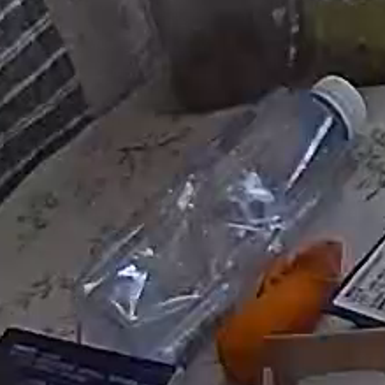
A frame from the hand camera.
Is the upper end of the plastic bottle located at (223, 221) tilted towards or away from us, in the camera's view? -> Away from us
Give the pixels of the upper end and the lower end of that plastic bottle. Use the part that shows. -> (355, 88) and (100, 359)
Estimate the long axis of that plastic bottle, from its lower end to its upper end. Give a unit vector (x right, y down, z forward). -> x=0.66, y=-0.59, z=0.47
